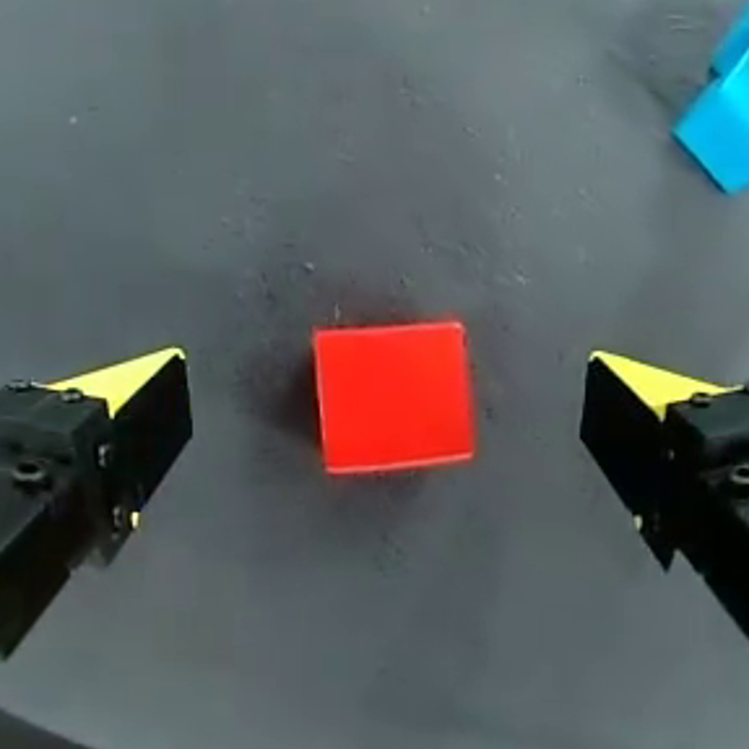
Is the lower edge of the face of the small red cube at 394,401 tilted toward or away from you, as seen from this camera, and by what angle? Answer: away from me by 4°
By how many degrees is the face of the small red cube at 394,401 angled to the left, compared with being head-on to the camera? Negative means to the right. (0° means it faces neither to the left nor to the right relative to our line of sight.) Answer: -6
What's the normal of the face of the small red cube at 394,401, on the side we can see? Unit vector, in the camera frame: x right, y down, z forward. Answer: [0.07, 0.01, -1.00]
